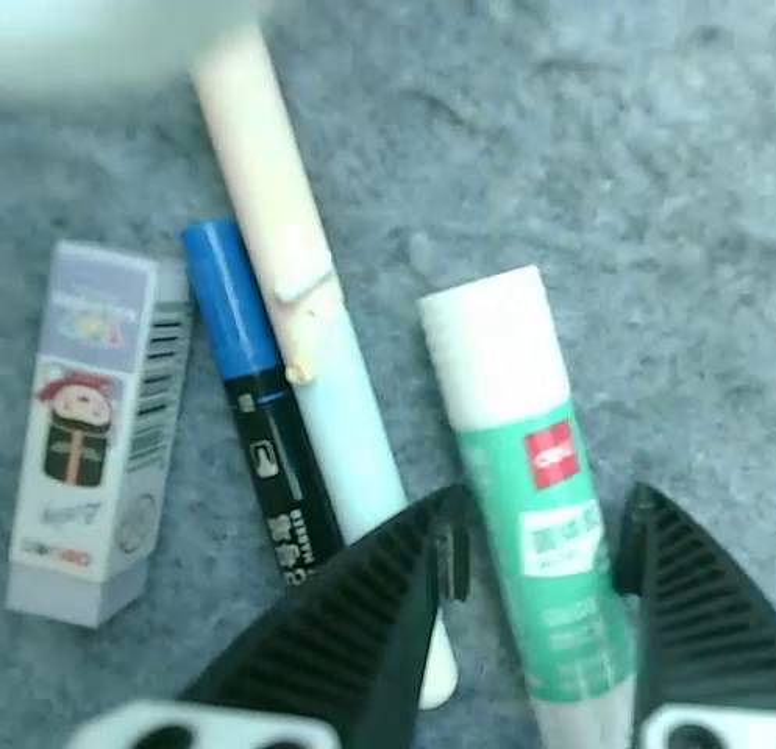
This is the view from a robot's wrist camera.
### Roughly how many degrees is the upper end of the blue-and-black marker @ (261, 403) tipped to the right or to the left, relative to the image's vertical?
left by 17°

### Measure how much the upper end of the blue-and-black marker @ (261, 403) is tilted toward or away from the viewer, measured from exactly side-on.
toward by 2°

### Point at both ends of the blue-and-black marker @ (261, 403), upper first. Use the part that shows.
(205, 222) and (314, 578)

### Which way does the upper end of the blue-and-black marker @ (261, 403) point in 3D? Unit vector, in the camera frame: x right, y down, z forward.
[-0.27, -0.96, -0.04]

